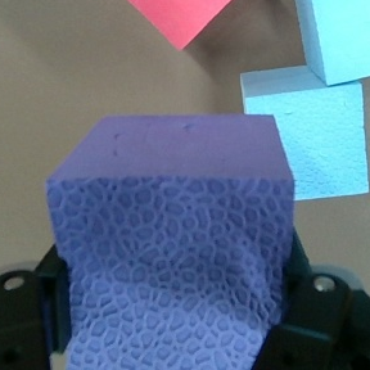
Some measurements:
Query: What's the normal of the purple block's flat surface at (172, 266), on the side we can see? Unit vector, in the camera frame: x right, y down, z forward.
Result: (-0.08, 0.38, -0.92)
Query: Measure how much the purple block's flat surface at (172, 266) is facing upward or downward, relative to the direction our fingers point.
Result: down by 4°
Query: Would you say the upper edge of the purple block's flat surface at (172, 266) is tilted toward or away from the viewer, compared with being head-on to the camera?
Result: toward
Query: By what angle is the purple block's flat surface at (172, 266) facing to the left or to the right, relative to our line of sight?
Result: left by 7°
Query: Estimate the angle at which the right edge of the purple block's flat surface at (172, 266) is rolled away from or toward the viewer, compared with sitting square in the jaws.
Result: toward by 2°
